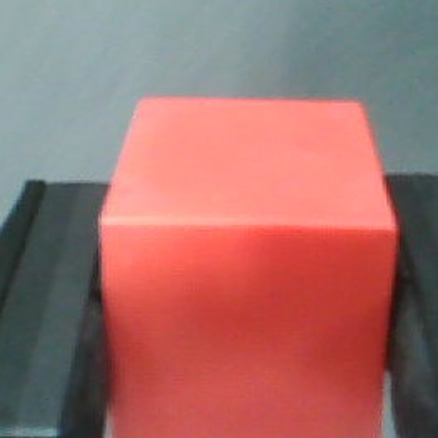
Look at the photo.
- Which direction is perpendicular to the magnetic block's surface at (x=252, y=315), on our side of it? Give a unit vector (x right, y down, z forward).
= x=-0.03, y=0.57, z=-0.82
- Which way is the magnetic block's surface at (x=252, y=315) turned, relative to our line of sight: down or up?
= down
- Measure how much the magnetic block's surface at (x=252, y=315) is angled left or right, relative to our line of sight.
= 0 degrees
